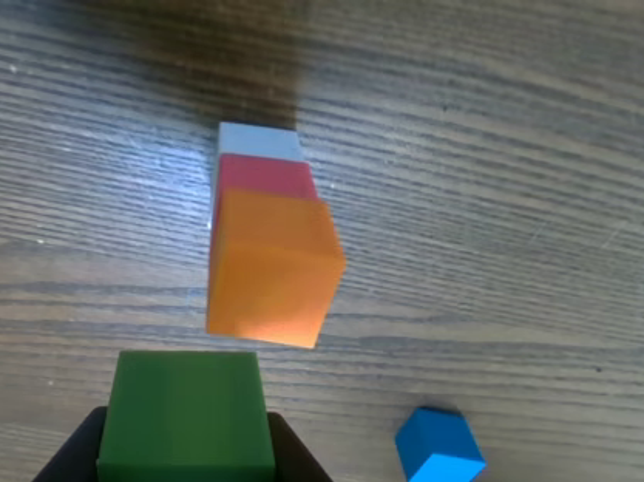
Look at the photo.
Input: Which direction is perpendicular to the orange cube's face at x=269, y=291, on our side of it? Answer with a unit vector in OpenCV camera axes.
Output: x=0.16, y=0.45, z=-0.88
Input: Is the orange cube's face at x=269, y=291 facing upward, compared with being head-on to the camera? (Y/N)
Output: N
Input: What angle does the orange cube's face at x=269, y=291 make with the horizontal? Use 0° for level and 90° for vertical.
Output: 5°
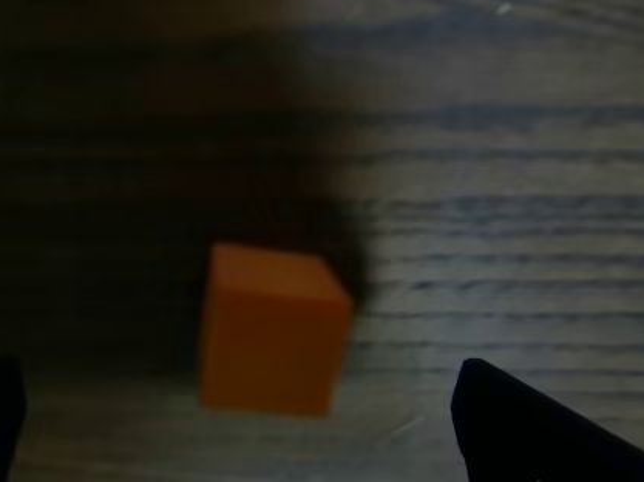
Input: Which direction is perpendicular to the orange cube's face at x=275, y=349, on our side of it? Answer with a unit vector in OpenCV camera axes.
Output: x=0.23, y=0.31, z=-0.92
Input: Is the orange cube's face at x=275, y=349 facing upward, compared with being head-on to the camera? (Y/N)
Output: N
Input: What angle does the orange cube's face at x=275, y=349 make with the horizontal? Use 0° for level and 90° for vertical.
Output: 2°
